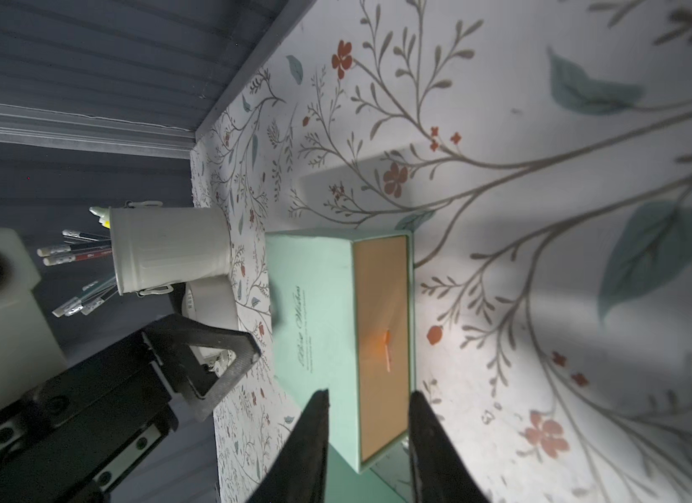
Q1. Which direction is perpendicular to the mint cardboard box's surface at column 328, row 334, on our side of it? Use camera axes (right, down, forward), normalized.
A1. (-0.80, 0.10, -0.60)

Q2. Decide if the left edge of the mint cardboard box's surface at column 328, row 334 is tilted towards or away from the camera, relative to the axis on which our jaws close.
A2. away

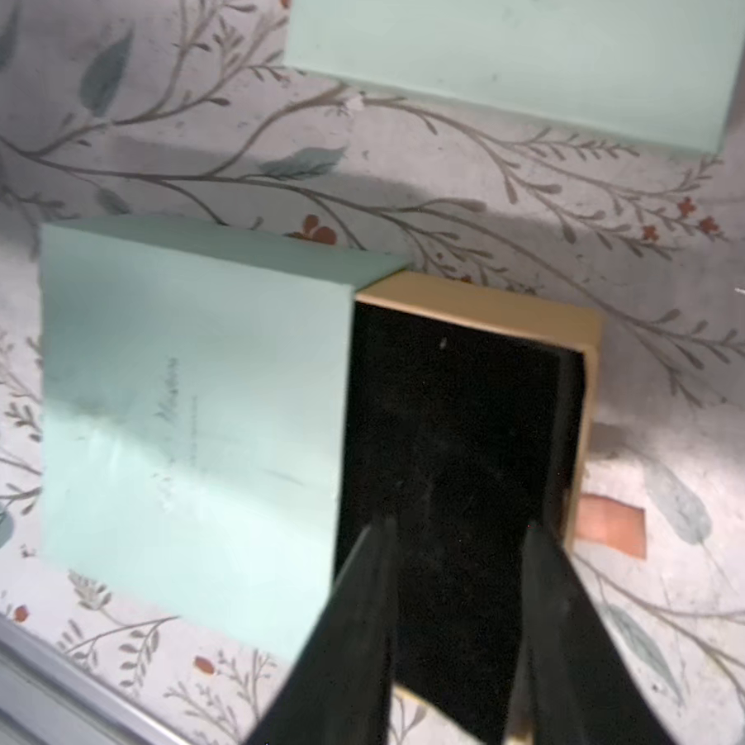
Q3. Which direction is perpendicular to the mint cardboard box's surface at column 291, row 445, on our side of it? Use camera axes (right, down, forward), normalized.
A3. (-0.42, 0.31, -0.85)

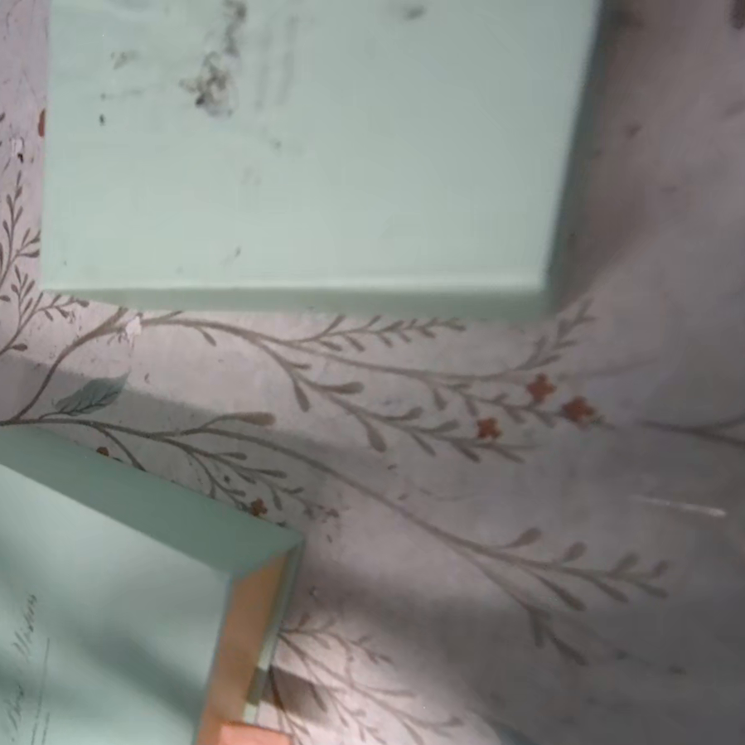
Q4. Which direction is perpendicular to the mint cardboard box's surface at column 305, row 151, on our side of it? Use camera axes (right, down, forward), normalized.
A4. (-0.25, -0.06, -0.97)

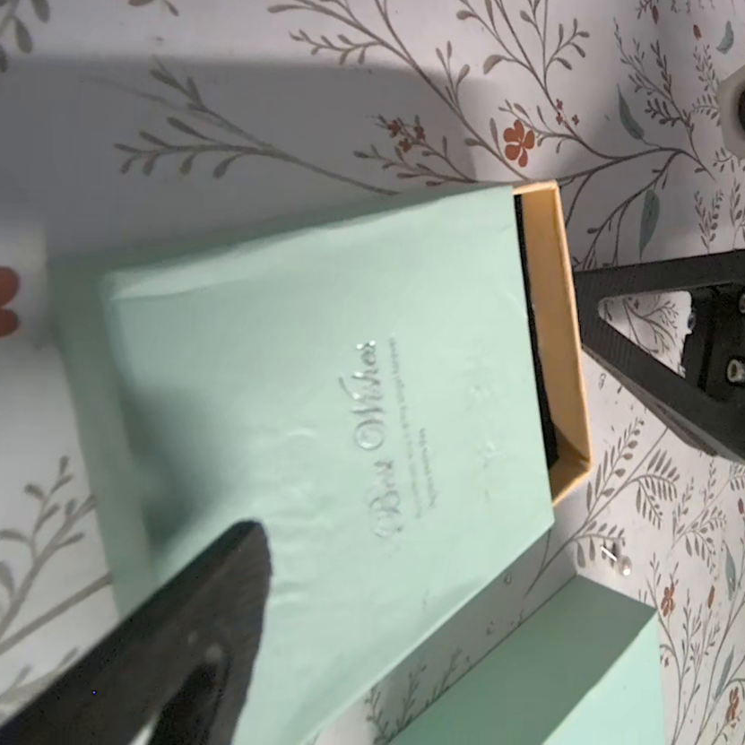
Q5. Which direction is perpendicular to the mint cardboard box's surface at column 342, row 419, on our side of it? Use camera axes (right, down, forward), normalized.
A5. (0.54, 0.15, -0.83)

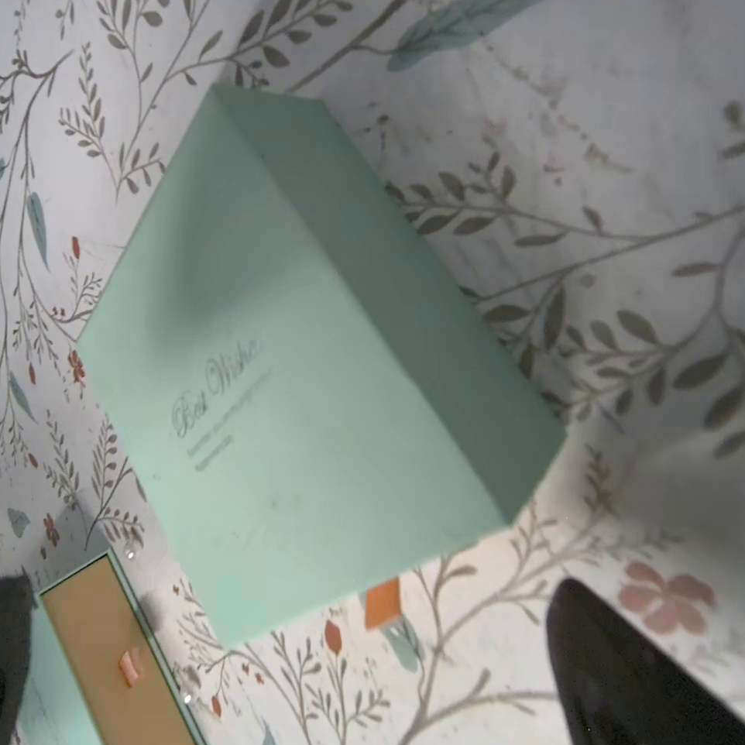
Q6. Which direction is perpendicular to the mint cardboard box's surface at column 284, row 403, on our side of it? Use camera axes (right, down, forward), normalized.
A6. (-0.52, 0.28, -0.81)

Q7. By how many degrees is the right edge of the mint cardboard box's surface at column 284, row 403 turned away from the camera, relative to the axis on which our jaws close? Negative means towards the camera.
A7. -39

